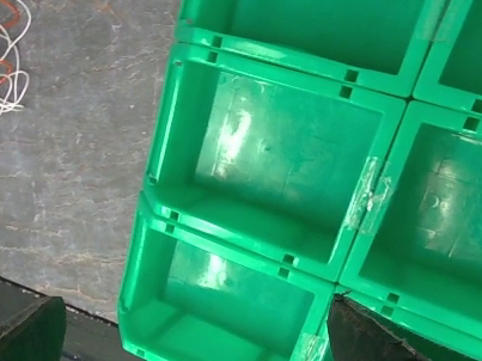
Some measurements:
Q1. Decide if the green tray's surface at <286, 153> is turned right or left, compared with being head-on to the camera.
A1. Left

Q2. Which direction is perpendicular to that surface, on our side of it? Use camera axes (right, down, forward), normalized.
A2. [-0.33, 0.10, -0.94]

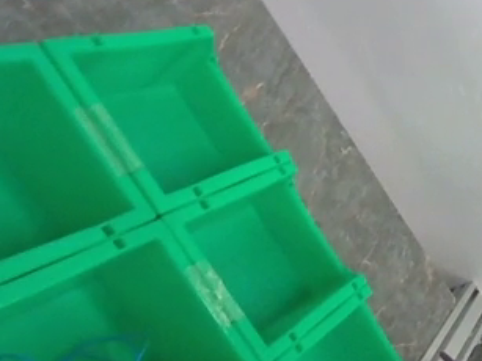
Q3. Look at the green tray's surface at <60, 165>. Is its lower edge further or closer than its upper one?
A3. Further

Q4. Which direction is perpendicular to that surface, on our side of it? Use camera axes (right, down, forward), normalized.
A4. [-0.59, 0.27, -0.76]

